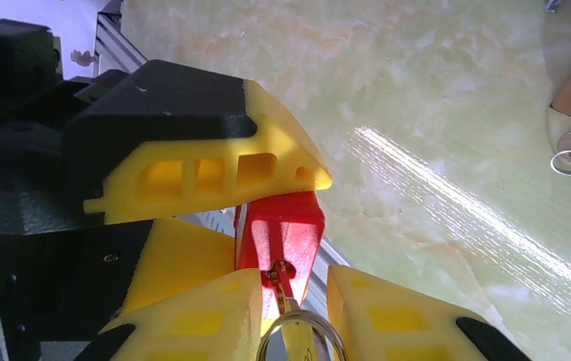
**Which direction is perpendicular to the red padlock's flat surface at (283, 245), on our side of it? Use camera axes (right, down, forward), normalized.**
(0.03, 0.49, -0.87)

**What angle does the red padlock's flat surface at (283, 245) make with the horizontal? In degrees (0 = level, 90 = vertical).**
47°.

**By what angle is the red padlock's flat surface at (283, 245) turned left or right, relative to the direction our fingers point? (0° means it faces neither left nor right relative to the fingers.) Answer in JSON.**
{"direction": "right", "degrees": 2}

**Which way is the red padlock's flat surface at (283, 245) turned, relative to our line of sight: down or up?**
Down.

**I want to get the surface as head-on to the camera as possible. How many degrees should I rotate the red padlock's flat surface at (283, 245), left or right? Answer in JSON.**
{"turn": "left", "degrees": 2}

